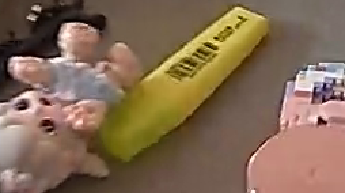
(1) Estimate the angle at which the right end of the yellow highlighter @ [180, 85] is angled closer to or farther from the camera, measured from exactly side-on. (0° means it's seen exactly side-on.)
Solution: Farther by 34 deg.
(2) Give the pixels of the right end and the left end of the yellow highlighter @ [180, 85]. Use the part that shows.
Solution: [261, 13] and [97, 155]
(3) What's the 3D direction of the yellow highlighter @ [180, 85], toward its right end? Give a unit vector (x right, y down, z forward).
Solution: [0.63, -0.56, 0.54]
